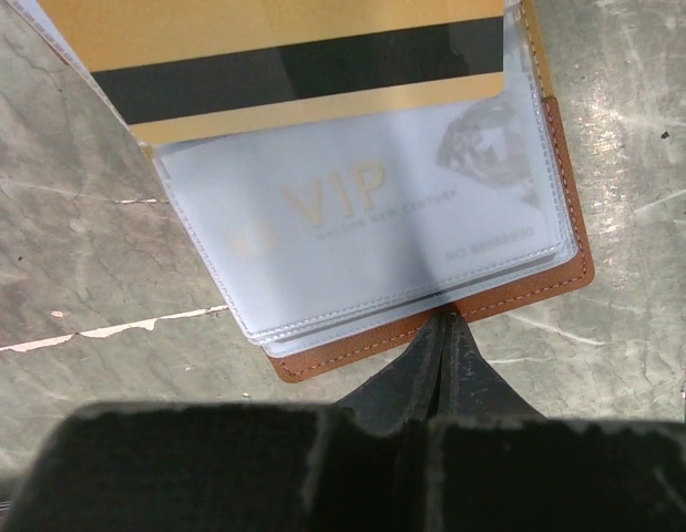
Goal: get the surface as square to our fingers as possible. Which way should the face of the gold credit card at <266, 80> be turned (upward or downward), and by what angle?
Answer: turn it downward by 12 degrees
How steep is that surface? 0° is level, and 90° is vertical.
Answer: 14 degrees
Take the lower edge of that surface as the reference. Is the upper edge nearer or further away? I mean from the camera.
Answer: nearer
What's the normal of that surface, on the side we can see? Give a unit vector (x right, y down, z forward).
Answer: [-0.04, 0.62, -0.79]
